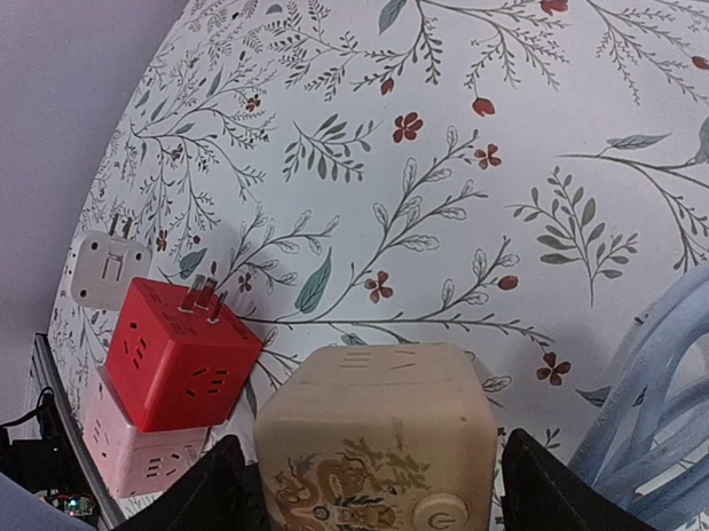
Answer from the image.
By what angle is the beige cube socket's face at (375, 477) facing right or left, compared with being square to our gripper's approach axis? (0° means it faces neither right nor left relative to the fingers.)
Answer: 6 degrees left
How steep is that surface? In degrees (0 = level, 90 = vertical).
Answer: 25 degrees
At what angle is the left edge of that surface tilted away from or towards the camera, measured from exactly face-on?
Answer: 5 degrees away
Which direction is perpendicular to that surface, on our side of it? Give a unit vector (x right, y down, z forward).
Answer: (-0.13, -0.04, -0.99)
